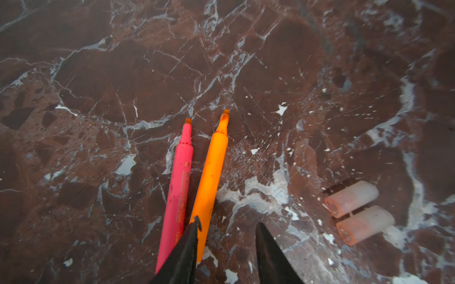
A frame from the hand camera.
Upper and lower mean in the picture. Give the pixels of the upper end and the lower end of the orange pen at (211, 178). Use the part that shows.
(225, 109) and (194, 262)
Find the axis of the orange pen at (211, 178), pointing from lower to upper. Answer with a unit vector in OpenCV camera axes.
[0.19, -0.94, 0.29]
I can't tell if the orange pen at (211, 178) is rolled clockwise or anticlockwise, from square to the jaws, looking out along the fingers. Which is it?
Clockwise
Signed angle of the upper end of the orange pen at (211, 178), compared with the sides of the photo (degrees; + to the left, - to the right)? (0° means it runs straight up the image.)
-11
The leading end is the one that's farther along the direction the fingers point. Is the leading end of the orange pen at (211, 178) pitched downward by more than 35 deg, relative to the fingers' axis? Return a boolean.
False
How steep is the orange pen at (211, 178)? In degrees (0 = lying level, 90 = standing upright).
1 deg
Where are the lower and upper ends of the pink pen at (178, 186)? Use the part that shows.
(164, 273) and (189, 118)
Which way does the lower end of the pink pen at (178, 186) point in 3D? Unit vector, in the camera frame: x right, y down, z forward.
[-0.08, 0.95, -0.30]
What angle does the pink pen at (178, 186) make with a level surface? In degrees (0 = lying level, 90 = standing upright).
0 deg
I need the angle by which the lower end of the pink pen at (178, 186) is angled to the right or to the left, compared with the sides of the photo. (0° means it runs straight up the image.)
Left by 9 deg
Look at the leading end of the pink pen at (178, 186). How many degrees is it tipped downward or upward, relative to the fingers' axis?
Up by 45 deg
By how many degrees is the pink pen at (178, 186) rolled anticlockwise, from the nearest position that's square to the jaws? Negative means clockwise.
-7
